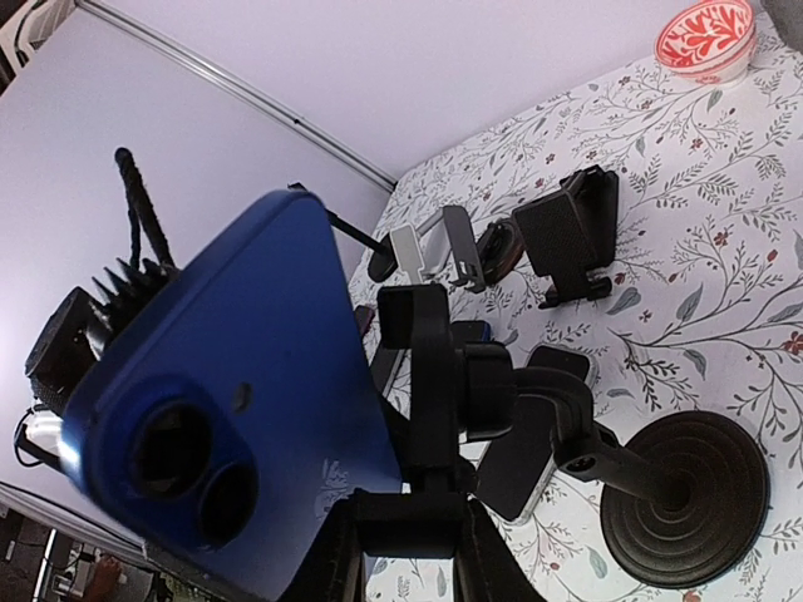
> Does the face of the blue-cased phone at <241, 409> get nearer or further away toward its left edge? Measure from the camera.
Nearer.
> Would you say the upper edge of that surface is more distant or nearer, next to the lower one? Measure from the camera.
Nearer.
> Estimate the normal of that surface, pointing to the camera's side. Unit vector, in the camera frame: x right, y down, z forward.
[0.93, 0.10, -0.34]
